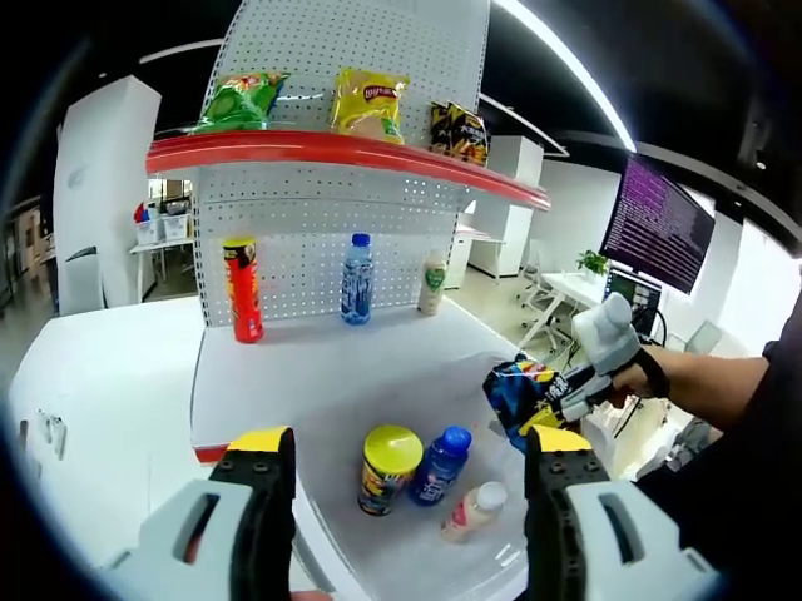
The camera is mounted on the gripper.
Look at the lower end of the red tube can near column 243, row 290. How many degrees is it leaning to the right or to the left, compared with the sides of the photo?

7 deg to the right

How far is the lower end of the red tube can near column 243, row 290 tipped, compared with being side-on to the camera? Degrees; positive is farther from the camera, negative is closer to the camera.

22

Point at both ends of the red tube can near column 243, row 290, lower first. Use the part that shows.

column 251, row 343 and column 239, row 238

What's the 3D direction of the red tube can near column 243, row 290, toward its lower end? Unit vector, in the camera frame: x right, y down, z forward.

x=-0.11, y=0.91, z=0.40

